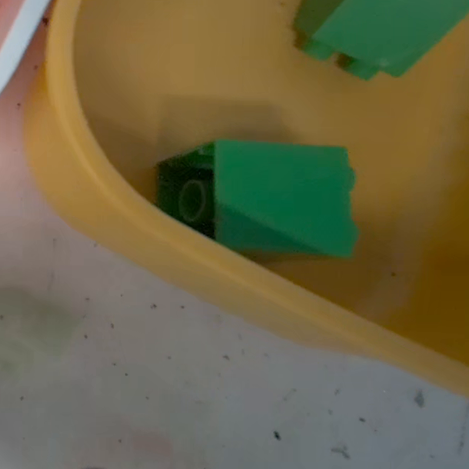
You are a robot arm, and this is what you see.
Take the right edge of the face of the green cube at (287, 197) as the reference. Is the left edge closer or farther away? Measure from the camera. Closer.
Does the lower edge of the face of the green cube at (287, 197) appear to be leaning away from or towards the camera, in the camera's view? Towards the camera.
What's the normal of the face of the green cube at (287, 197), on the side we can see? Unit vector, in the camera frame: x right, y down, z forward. x=0.56, y=-0.10, z=-0.82
